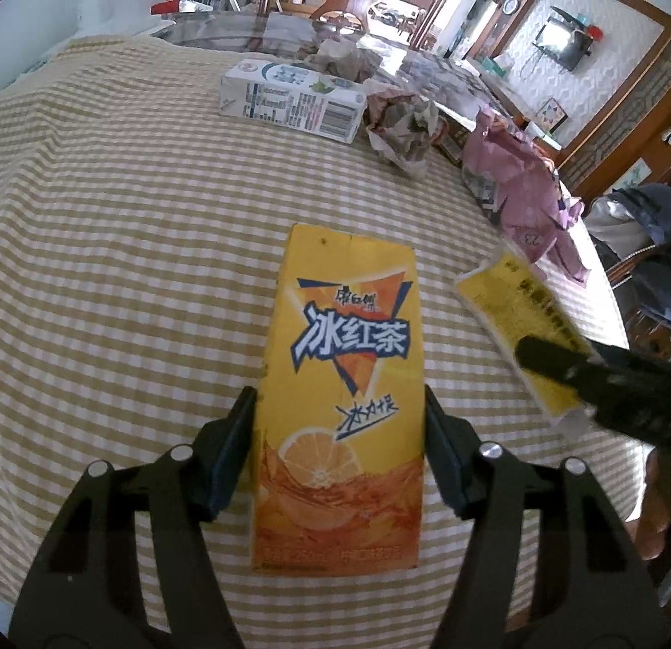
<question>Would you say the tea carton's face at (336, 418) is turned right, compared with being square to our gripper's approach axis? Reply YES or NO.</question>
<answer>YES</answer>
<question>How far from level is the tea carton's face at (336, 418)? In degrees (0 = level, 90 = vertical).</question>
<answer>4 degrees.</answer>
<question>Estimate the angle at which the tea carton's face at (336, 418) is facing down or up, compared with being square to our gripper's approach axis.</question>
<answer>40 degrees up.</answer>
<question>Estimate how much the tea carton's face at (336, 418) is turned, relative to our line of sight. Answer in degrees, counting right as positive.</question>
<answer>12</answer>
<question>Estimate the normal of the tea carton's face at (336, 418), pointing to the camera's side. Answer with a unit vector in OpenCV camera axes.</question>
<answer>[0.20, -0.38, -0.90]</answer>
